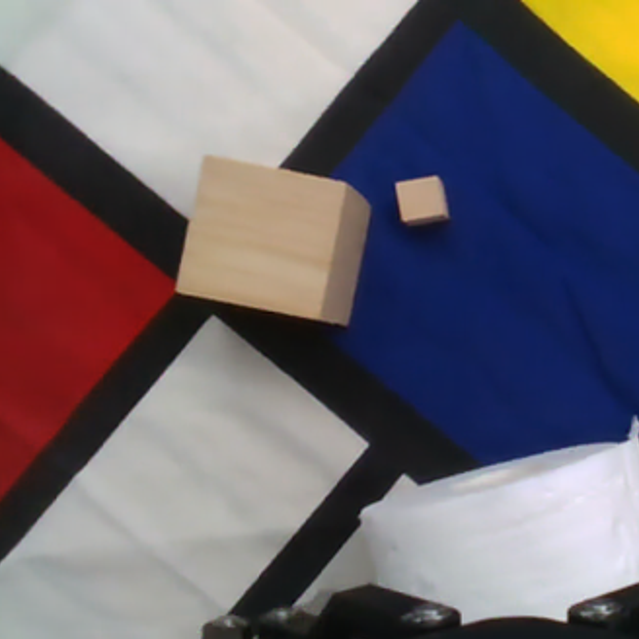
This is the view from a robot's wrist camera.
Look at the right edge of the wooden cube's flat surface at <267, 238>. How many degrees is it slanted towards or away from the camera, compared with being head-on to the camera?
16° towards the camera

